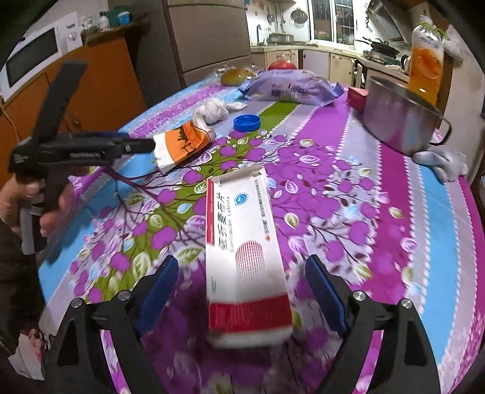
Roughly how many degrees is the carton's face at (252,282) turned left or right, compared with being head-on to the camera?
left by 12 deg

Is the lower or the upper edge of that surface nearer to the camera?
lower

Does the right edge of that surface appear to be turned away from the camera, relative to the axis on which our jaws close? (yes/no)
no

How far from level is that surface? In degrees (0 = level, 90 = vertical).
8 deg

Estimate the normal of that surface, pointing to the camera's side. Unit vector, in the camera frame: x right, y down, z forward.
(-0.25, -0.61, -0.75)

